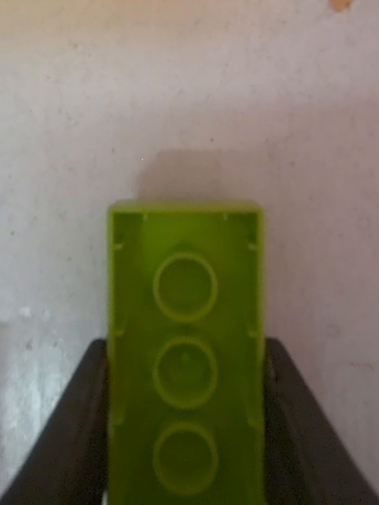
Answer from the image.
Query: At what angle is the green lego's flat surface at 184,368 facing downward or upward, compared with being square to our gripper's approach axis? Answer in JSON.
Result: {"direction": "up", "degrees": 34}
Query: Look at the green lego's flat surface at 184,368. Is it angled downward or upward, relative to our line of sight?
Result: down
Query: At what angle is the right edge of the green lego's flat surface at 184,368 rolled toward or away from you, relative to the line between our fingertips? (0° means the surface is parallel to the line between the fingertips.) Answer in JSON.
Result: {"direction": "toward", "degrees": 3}
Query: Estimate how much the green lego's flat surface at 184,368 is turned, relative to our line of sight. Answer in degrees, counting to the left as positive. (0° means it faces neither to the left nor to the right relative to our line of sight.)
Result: 1
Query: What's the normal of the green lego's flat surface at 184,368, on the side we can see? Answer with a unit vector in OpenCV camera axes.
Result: x=-0.01, y=0.15, z=-0.99
